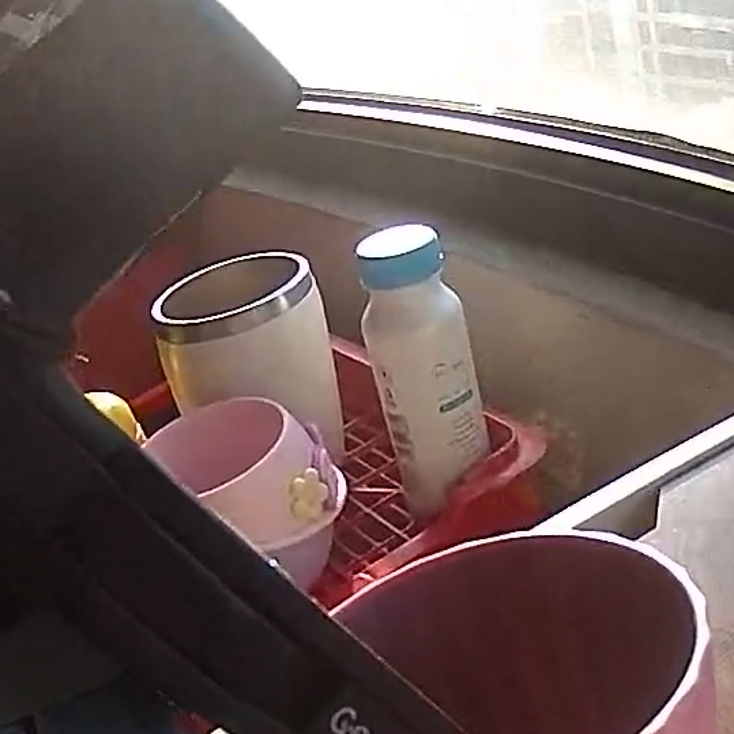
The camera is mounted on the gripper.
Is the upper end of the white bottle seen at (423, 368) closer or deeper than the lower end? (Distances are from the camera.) closer
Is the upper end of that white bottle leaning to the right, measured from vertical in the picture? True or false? false
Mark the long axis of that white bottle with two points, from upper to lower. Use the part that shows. (396, 225) and (451, 512)
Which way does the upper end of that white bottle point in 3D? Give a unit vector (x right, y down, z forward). [-0.21, -0.91, -0.36]
